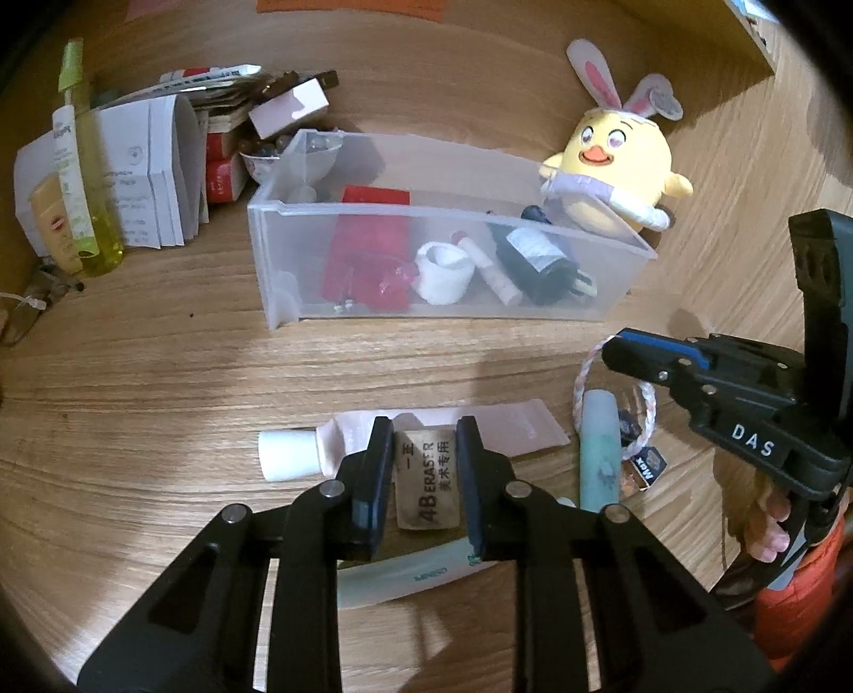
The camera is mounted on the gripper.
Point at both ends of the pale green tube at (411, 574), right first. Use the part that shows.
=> (488, 548) and (333, 591)
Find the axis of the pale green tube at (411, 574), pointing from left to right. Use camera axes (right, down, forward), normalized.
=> x=0.94, y=-0.15, z=0.30
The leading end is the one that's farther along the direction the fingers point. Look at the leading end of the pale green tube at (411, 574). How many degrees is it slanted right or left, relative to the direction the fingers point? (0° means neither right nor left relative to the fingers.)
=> right by 71 deg
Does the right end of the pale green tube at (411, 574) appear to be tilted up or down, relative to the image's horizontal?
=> up
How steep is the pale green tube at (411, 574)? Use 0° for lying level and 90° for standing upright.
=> 3 deg
